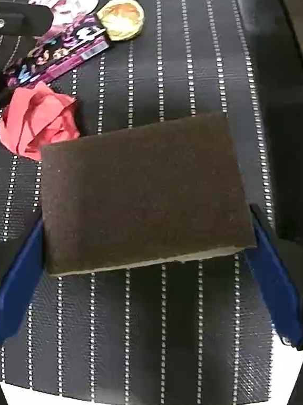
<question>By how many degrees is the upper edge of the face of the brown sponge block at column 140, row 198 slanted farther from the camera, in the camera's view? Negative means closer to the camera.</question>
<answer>11</answer>
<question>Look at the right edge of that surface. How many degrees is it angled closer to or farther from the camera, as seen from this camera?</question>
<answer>closer by 5°</answer>
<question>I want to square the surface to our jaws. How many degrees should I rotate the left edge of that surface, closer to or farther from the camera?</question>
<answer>turn it closer to the camera by 4°</answer>
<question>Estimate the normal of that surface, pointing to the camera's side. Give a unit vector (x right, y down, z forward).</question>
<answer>x=-0.06, y=-0.19, z=-0.98</answer>
